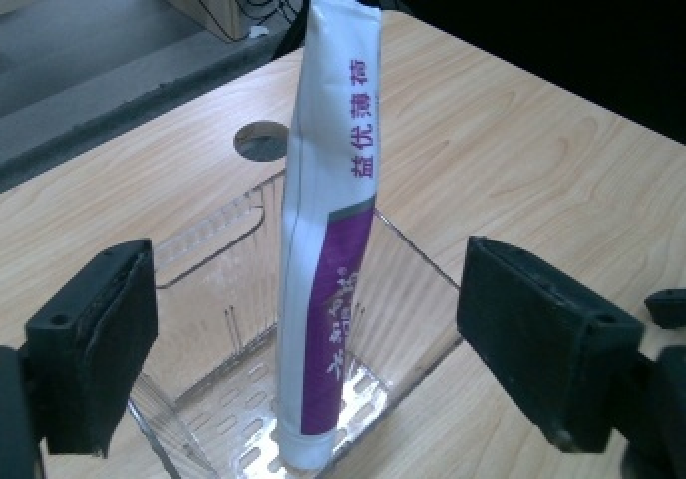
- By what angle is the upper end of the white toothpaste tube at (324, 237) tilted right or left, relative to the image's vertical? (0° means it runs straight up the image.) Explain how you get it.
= Ends: upper (349, 0); lower (299, 468)
Result: 6 deg right
